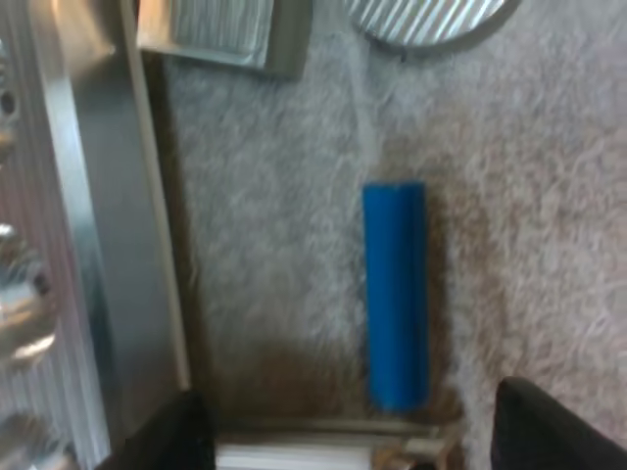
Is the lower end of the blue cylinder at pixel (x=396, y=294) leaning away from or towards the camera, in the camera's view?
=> Away
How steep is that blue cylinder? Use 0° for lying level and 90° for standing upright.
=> 1 deg
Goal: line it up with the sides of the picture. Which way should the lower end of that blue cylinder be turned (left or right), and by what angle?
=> Turn it 2 deg left
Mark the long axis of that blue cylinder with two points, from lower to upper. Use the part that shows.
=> (x=401, y=411) and (x=392, y=182)
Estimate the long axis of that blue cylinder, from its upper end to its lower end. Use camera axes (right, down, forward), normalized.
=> x=0.06, y=0.99, z=0.15
